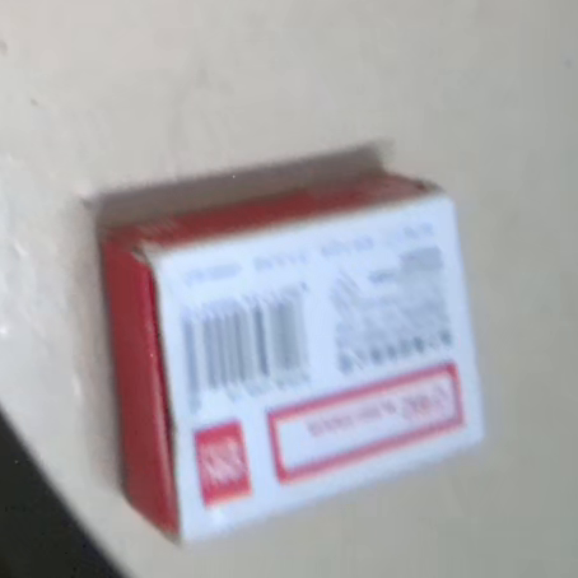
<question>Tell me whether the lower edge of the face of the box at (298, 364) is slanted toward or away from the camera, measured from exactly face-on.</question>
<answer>Away from the camera.</answer>
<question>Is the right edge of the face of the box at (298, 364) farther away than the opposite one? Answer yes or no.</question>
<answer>Yes.</answer>
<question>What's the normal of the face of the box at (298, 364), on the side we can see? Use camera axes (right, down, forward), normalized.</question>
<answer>x=0.75, y=0.24, z=-0.61</answer>
